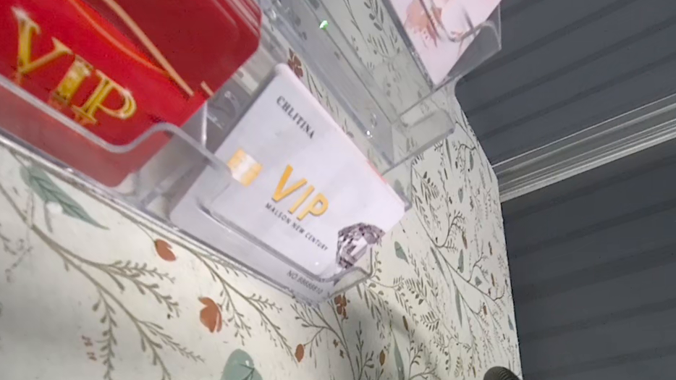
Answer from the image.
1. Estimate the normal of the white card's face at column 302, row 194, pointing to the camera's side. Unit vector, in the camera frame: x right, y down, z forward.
[0.45, 0.58, -0.68]
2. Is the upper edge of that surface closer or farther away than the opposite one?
Closer.
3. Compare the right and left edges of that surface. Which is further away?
Right.
